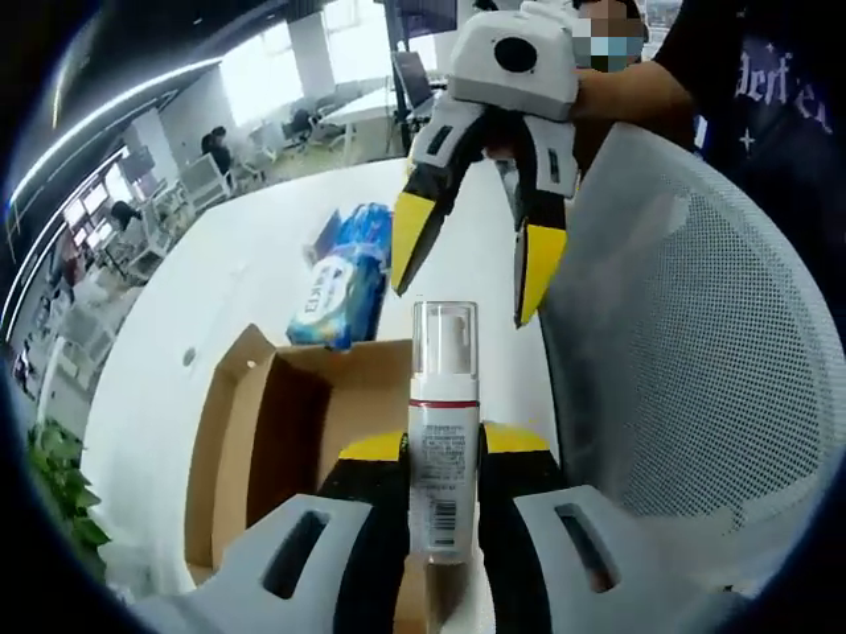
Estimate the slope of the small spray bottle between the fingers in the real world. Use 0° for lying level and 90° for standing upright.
24 degrees
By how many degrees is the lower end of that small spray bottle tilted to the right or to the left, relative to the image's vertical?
1 degree left
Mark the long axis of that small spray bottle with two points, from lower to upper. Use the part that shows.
[440, 563] and [444, 301]
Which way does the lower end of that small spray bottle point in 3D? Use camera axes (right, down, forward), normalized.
x=-0.02, y=0.97, z=-0.23
